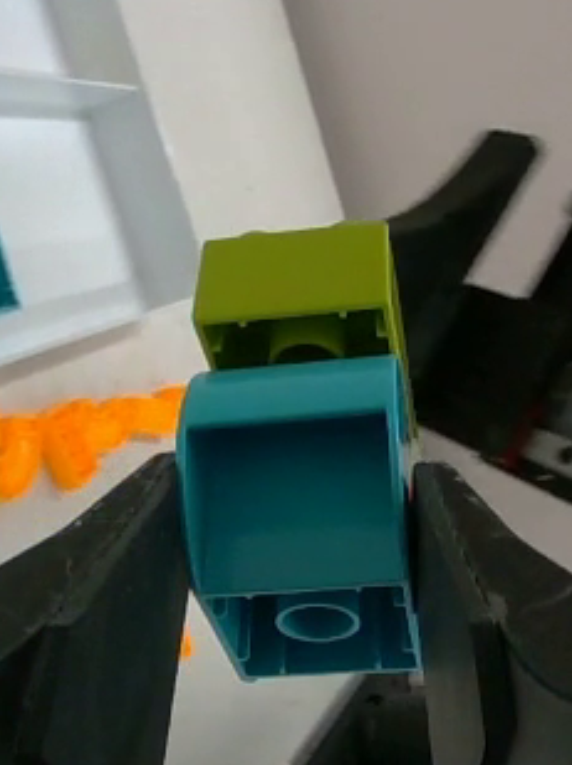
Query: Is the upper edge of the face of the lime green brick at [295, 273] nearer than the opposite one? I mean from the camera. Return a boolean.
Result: false
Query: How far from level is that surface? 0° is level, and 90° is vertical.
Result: 66 deg
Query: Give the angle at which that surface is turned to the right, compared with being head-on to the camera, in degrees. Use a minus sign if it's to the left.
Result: -4
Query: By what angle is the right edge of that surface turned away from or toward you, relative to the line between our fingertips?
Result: 0 deg
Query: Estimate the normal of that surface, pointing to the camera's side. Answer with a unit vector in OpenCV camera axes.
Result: x=-0.06, y=-0.64, z=-0.76
